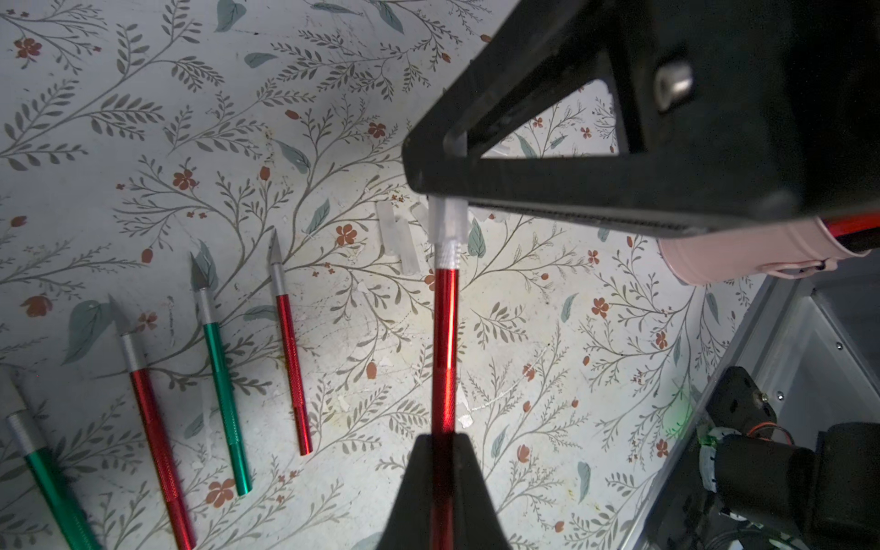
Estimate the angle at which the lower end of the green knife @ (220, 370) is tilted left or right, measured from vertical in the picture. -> Right by 12°
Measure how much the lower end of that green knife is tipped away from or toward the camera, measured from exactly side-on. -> Toward by 5°
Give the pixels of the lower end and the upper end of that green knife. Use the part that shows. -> (246, 493) and (195, 253)
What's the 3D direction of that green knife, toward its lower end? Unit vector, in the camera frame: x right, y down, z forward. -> (0.32, 0.94, -0.14)
